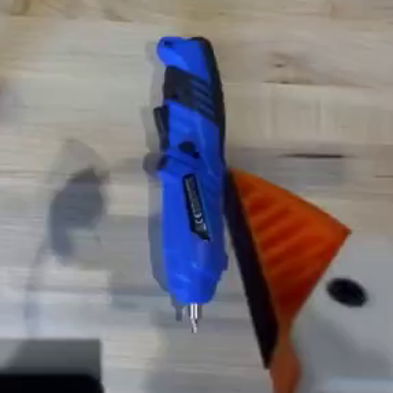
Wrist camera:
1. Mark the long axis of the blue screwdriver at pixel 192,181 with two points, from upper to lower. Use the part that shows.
191,36 and 192,331
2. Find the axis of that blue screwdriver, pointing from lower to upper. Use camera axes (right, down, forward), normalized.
(0.00, -1.00, 0.02)
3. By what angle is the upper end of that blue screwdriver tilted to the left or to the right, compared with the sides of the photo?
0°
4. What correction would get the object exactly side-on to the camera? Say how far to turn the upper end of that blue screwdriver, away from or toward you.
turn it 3° toward me
